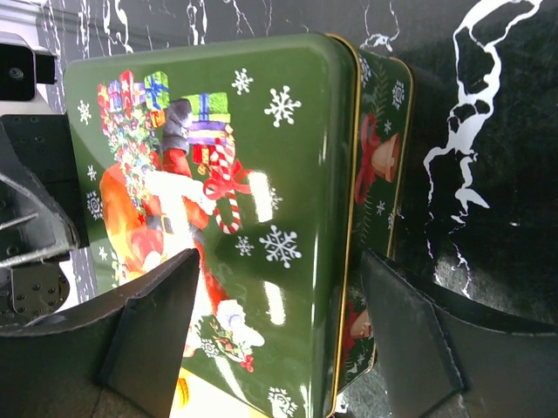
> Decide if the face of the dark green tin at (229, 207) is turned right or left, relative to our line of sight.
Left
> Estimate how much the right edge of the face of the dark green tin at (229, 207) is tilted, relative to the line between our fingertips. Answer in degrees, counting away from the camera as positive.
-35
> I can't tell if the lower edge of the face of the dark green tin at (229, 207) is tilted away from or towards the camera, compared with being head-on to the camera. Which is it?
Away
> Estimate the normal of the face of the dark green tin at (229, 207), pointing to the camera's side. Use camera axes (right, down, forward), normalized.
(-0.59, 0.21, -0.78)
